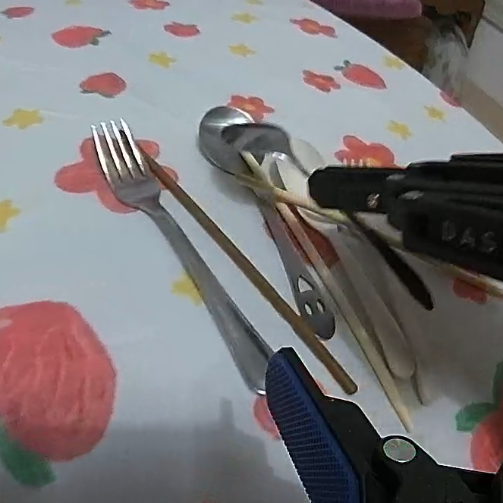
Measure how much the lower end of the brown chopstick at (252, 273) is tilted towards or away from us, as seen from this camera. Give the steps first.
Ends: lower (355, 392); upper (144, 156)
Axis, upper to lower (right, down, forward): x=0.64, y=0.67, z=-0.38
Result: towards by 23°
